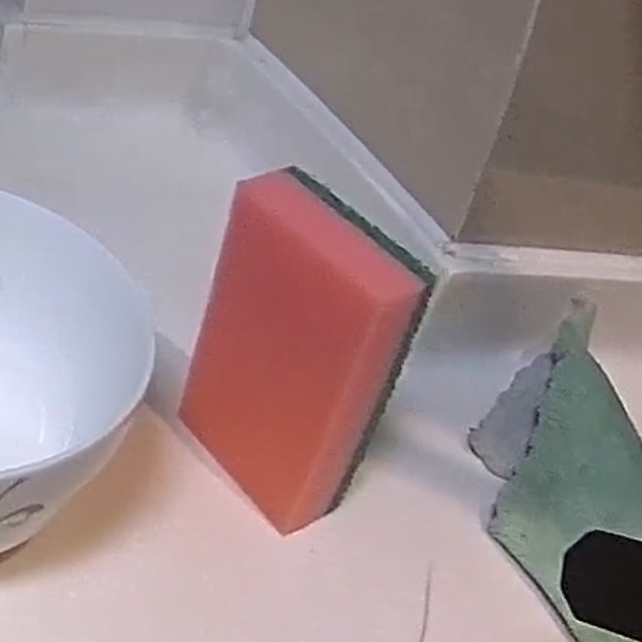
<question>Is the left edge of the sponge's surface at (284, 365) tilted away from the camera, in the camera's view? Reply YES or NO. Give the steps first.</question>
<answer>Normal (right, down, forward): [-0.65, 0.25, -0.72]
Result: YES</answer>
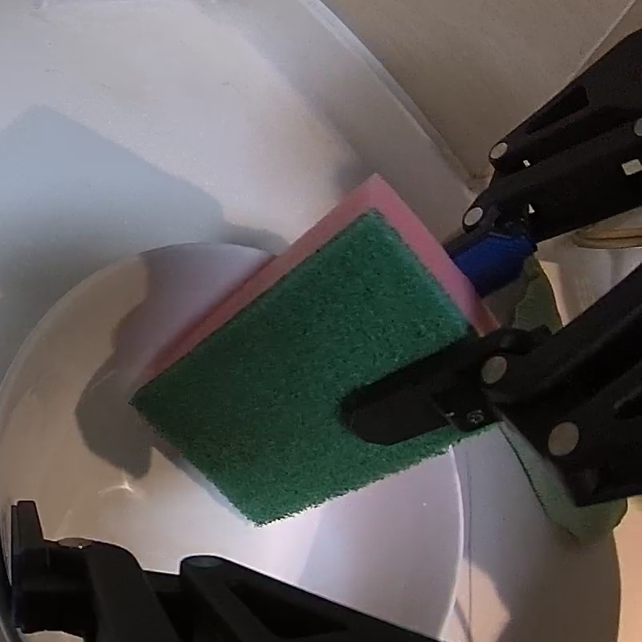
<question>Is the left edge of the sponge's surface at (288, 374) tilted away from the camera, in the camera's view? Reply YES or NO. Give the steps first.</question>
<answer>Normal (right, down, forward): [-0.19, 0.43, -0.88]
Result: YES</answer>
